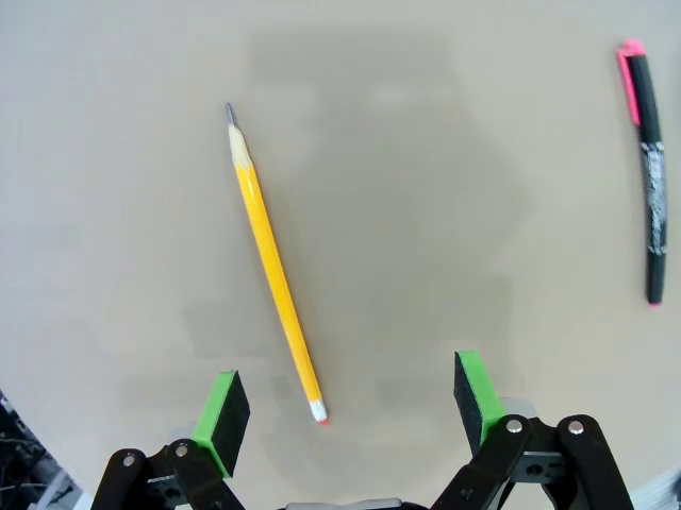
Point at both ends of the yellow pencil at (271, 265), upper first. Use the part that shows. (227, 103) and (324, 423)
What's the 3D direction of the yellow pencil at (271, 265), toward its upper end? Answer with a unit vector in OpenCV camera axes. (-0.22, -0.92, -0.32)
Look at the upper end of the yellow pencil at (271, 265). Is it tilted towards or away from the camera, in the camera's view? Towards.
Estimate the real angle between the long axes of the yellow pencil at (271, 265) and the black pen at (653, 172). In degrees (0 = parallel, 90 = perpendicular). 6 degrees.
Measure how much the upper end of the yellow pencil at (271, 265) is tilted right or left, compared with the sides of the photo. Left by 17 degrees.
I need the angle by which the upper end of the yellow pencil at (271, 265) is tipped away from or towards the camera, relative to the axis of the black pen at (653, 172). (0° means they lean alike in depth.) Towards by 2 degrees.
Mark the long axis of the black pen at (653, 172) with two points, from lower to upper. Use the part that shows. (655, 305) and (627, 40)
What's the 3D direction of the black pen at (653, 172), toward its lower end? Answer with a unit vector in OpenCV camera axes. (0.32, 0.90, 0.30)
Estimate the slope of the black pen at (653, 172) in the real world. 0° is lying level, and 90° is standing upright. 1 degree.
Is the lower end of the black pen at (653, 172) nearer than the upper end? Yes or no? No.
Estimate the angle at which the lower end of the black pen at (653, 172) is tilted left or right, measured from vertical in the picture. Right by 6 degrees.
